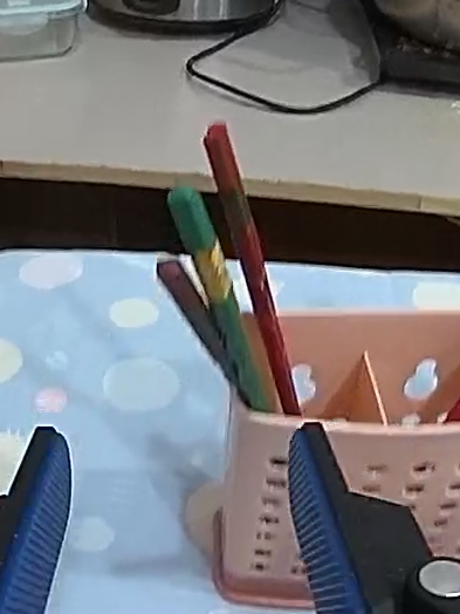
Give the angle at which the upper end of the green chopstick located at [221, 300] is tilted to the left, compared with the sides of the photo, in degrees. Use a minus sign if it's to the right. 19
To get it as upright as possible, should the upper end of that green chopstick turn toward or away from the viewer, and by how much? Turn it 8 deg away from the viewer
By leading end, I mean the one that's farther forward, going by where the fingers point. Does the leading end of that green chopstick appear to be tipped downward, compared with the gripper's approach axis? Yes
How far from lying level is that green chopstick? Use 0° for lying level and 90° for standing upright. 72 deg
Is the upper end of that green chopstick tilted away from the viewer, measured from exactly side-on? No
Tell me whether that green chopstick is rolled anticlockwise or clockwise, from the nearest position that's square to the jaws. Anticlockwise
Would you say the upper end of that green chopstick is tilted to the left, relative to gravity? Yes
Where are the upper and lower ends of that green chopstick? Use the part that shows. [181, 185] and [261, 415]
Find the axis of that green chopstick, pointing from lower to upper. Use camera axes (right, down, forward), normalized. x=-0.23, y=-0.66, z=-0.72
